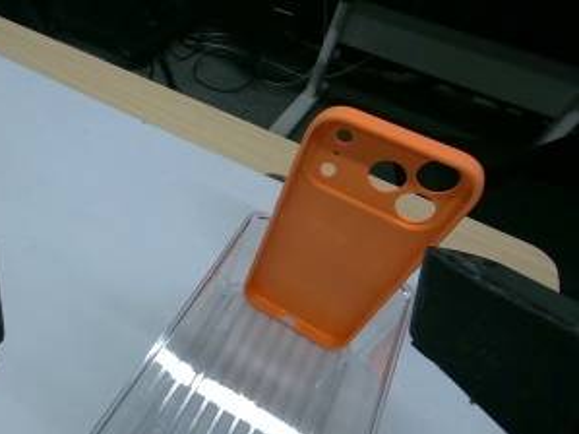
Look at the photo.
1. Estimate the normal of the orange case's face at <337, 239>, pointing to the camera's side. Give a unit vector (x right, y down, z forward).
x=-0.34, y=0.55, z=-0.76
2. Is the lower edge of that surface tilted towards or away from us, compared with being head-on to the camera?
away
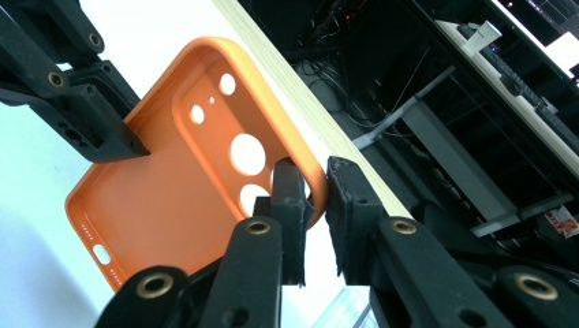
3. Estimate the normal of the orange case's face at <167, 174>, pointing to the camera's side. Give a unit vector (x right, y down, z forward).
x=-0.33, y=0.30, z=-0.89
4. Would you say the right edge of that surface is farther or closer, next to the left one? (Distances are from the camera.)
closer
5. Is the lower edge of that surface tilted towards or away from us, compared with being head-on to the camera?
away
